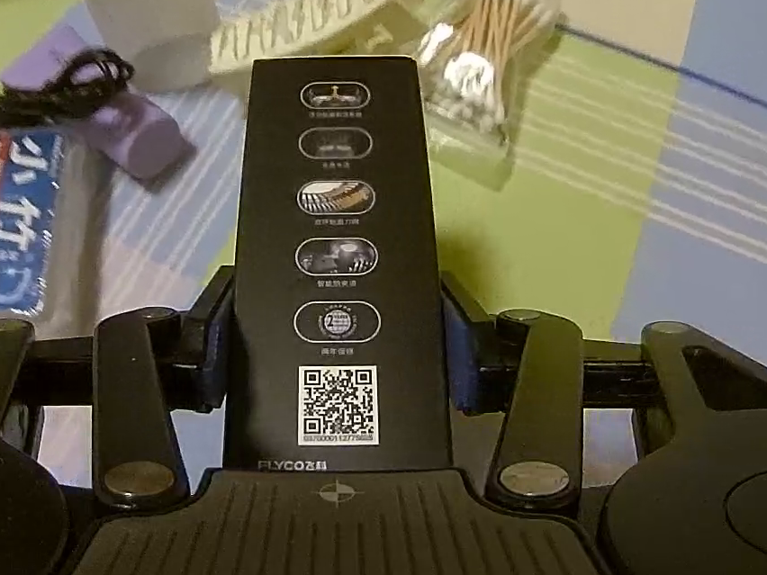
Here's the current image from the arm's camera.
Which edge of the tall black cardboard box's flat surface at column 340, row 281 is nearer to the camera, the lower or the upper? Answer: Lower.
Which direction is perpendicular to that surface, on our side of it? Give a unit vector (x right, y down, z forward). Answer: (0.03, -0.46, -0.89)
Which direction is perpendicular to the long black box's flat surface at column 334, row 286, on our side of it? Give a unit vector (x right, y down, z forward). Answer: (0.03, -0.46, -0.89)
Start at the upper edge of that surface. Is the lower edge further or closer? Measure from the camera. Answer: Closer.
